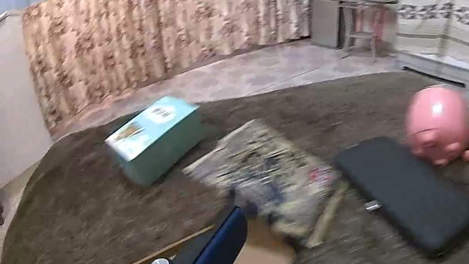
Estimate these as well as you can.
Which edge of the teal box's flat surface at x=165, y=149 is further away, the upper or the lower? Lower
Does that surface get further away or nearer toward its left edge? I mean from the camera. Nearer
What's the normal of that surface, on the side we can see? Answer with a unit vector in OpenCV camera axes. x=0.74, y=0.26, z=-0.62
